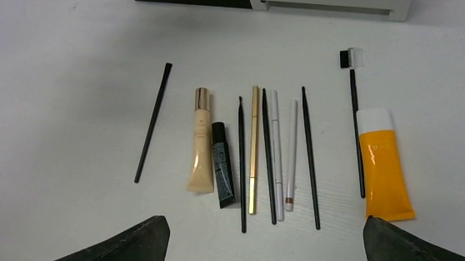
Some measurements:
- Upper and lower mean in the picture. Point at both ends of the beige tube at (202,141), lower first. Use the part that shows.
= (201,192) and (203,88)
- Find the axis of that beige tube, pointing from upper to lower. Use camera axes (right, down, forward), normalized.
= (0.00, 0.94, -0.35)
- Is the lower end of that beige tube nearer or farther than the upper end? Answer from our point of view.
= nearer
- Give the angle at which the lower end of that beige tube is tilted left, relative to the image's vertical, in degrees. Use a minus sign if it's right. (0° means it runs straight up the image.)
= 1
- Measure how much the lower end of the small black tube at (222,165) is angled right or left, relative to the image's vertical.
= 8° right
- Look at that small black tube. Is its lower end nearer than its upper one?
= yes
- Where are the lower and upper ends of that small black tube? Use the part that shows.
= (228,207) and (216,122)
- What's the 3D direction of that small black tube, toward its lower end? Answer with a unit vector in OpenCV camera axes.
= (0.13, 0.90, -0.42)
